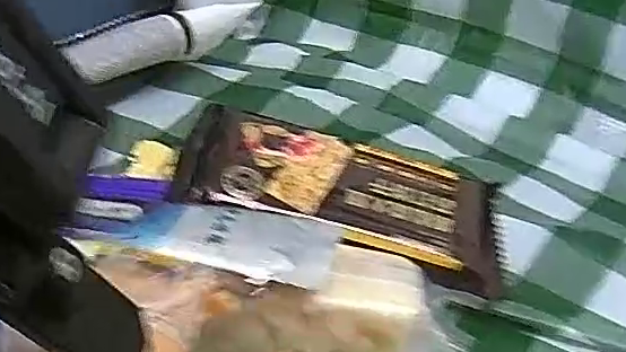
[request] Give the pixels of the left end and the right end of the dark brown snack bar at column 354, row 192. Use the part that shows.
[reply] column 189, row 135 and column 517, row 257
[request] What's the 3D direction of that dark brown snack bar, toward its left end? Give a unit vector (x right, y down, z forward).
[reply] [-0.94, -0.35, -0.02]
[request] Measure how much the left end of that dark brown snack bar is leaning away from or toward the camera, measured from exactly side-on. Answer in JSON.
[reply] {"direction": "toward", "degrees": 4}
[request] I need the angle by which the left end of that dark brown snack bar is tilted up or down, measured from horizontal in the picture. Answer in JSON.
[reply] {"direction": "up", "degrees": 21}
